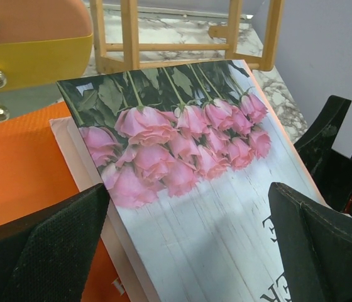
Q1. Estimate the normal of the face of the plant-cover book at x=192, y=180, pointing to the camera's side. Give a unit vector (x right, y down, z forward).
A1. x=0.45, y=-0.40, z=-0.80

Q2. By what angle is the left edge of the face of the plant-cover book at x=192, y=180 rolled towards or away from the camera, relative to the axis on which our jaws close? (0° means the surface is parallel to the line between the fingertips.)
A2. towards by 31°

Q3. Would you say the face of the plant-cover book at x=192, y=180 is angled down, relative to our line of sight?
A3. no

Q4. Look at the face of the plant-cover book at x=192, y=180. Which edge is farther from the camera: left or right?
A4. right

